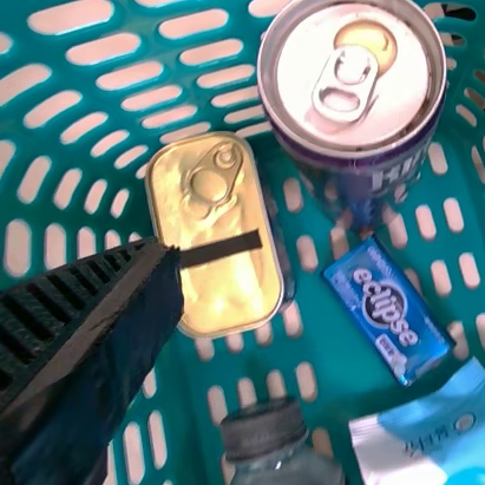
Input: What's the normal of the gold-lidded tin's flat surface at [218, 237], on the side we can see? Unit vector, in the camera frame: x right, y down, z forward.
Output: x=-0.24, y=-0.07, z=-0.97
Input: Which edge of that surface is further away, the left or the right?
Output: left
